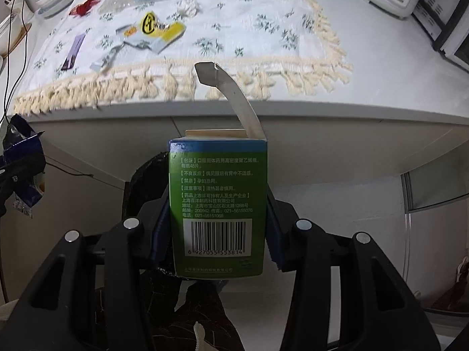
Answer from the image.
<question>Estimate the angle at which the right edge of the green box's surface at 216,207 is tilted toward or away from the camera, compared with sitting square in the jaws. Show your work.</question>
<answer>Normal (right, down, forward): (0.07, 0.08, -0.99)
Line between the fingertips: (1.00, 0.00, 0.07)
Result: 0 deg</answer>
